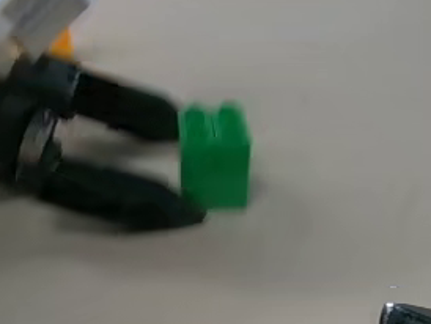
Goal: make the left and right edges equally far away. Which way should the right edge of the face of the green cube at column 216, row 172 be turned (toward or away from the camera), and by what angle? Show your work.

Normal (right, down, forward): (0.08, 0.53, -0.84)
Result: turn it toward the camera by 6 degrees

